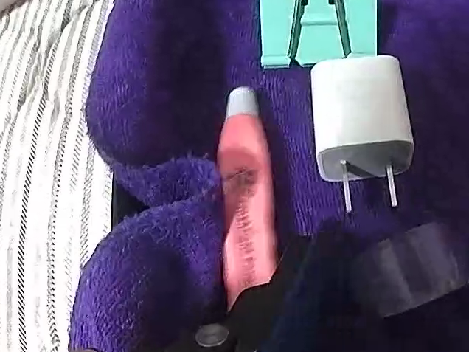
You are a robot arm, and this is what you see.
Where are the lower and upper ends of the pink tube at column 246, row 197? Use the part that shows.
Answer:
column 256, row 306 and column 242, row 88
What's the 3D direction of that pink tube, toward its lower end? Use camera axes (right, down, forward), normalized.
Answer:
x=0.03, y=0.91, z=-0.42
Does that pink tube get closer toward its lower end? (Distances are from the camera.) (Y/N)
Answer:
Y
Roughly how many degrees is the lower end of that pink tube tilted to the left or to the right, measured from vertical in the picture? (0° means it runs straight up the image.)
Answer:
4° right.
